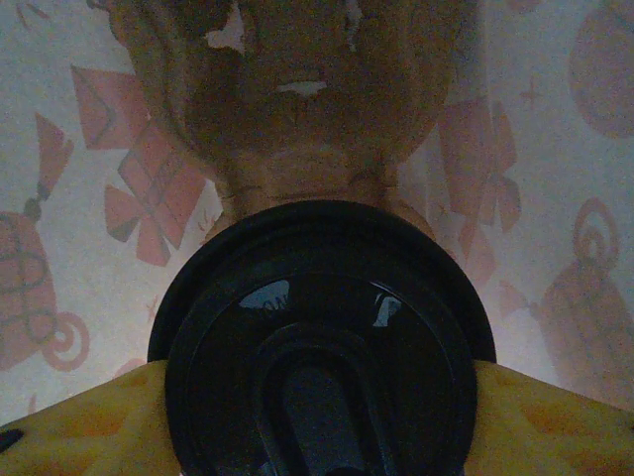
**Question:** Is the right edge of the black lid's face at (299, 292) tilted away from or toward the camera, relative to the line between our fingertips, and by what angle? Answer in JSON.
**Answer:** {"direction": "away", "degrees": 1}

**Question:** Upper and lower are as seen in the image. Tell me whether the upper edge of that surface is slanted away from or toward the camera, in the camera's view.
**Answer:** toward

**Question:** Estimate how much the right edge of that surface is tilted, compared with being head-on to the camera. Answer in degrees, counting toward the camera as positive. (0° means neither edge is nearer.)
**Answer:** 3

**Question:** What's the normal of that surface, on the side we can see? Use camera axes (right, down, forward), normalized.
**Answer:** (0.00, 0.14, -0.99)

